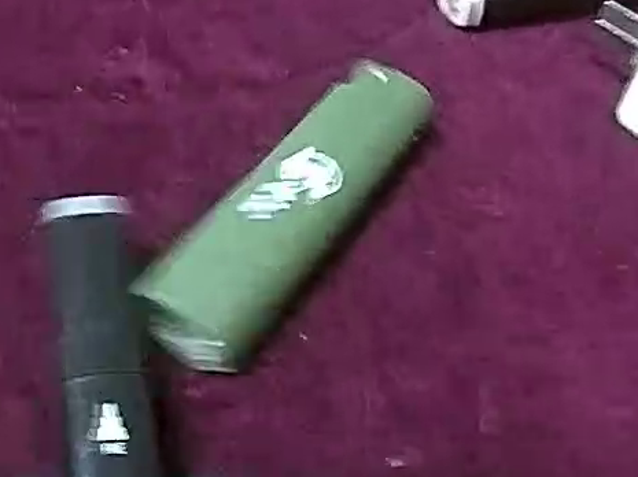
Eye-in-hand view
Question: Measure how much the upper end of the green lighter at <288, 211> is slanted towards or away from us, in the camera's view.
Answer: Away by 38°

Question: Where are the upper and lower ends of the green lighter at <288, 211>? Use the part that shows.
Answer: <414, 77> and <160, 345>

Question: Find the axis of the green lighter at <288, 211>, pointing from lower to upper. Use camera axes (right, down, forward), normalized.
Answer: [0.54, -0.60, 0.59]

